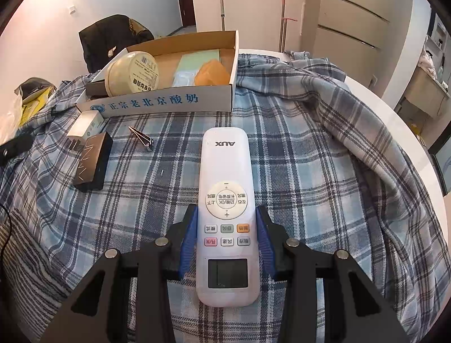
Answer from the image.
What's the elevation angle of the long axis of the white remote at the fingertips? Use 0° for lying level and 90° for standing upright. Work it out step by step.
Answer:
Ends: lower x=229, y=307; upper x=224, y=127
Axis, upper to lower (right, down, forward): (0.03, 0.87, -0.49)
Up: (-0.05, -0.50, -0.86)
Result: 1°
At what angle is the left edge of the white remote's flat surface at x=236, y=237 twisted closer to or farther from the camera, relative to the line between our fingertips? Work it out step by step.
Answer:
Normal (right, down, forward): (-0.04, -0.49, -0.87)
Line between the fingertips: (1.00, 0.00, 0.01)
Result: 3° farther
